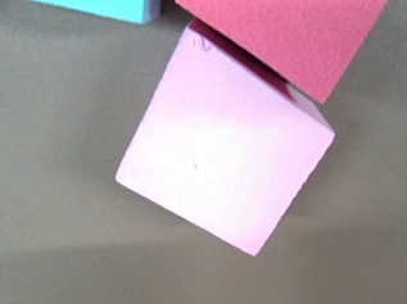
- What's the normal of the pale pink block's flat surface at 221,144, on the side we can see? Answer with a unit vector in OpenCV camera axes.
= [-0.05, 0.26, -0.96]
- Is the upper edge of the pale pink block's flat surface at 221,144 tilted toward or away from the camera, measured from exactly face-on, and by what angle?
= Toward by 14 degrees.
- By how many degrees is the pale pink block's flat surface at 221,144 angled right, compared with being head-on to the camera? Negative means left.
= -1
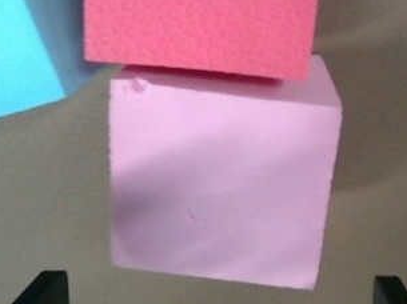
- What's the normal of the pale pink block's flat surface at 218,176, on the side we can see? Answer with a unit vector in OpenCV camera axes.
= [-0.13, 0.40, -0.91]
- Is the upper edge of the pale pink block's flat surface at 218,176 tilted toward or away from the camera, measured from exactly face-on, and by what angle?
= Toward by 27 degrees.
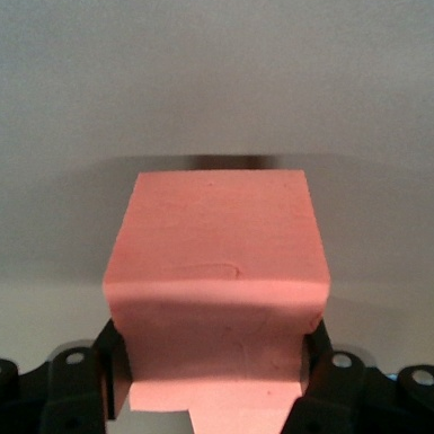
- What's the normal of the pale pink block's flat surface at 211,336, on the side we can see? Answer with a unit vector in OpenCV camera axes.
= [-0.03, 0.56, -0.83]
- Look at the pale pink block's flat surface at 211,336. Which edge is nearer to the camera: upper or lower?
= Upper.
